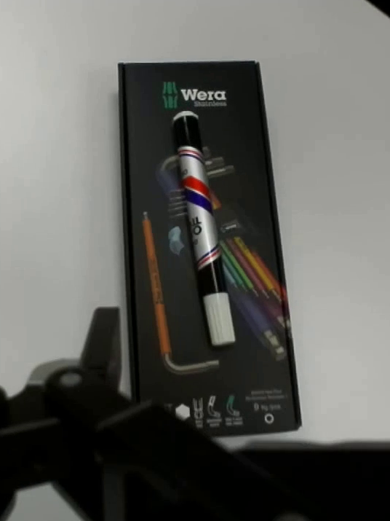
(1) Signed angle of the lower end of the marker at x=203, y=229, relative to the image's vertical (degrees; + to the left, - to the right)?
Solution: -9
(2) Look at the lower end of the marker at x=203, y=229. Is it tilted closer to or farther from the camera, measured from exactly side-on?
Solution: closer
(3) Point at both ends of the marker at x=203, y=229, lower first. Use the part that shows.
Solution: x=222, y=345 and x=183, y=111
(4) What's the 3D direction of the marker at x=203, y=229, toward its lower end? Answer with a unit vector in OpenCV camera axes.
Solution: (0.15, 0.95, -0.26)
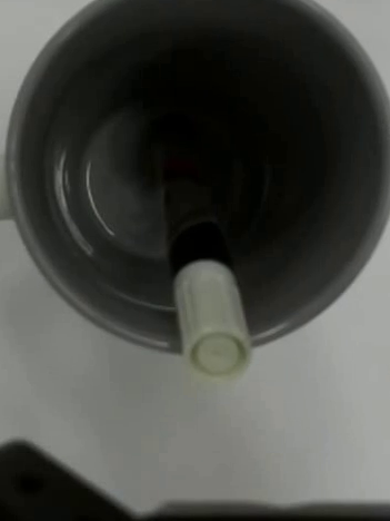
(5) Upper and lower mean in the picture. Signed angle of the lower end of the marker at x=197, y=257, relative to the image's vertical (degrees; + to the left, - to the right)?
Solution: -11
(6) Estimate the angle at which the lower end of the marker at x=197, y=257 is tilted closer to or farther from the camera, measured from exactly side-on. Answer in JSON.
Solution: {"direction": "closer", "degrees": 62}
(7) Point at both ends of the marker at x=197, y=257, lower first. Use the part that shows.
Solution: x=221, y=378 and x=174, y=139
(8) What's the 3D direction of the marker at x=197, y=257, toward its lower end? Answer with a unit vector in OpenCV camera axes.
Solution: (0.09, 0.49, -0.87)
